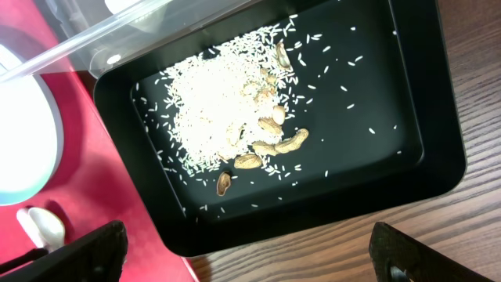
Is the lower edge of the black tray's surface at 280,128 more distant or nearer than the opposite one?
More distant.

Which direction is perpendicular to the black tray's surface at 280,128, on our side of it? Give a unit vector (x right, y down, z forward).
x=-0.11, y=0.26, z=-0.96

